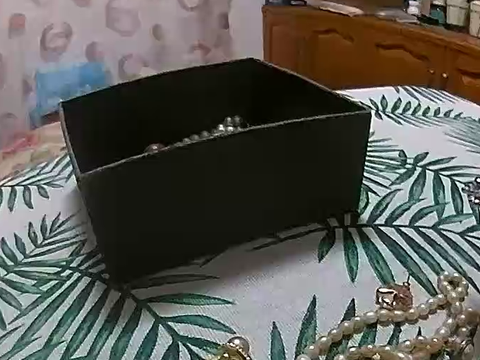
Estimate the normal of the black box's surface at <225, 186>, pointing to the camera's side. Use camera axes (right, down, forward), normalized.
x=0.41, y=0.43, z=-0.80
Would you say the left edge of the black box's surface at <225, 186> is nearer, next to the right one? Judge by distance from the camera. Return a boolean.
true
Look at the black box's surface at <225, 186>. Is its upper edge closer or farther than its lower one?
closer
